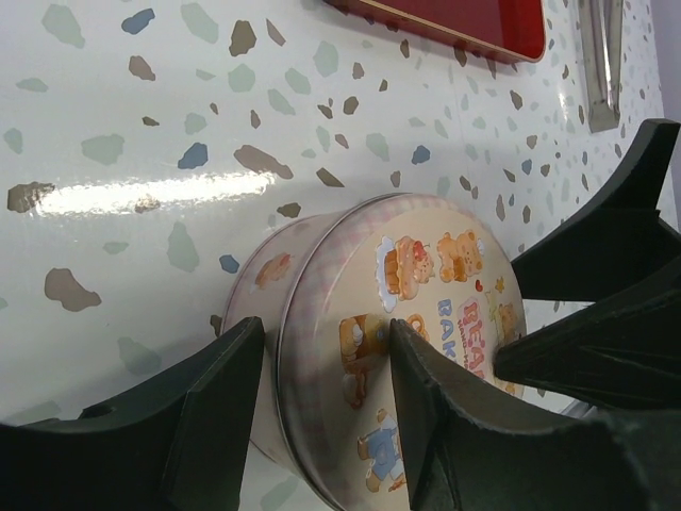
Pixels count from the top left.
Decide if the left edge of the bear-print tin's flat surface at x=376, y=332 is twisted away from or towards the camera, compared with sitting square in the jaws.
towards the camera
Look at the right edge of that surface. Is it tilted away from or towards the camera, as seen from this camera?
away from the camera
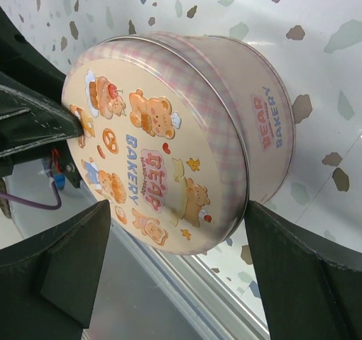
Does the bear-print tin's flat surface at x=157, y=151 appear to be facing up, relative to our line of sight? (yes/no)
no
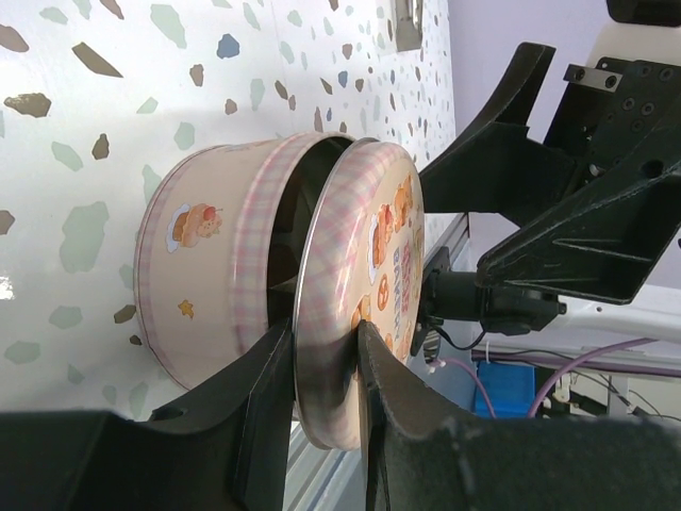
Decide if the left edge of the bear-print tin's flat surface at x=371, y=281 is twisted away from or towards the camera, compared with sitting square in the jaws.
towards the camera
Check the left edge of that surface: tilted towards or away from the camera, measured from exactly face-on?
towards the camera
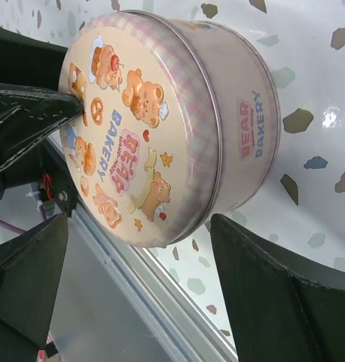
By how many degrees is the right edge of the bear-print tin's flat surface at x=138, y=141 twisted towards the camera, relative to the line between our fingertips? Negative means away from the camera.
49
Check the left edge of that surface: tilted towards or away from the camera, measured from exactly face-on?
away from the camera
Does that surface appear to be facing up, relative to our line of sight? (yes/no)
no
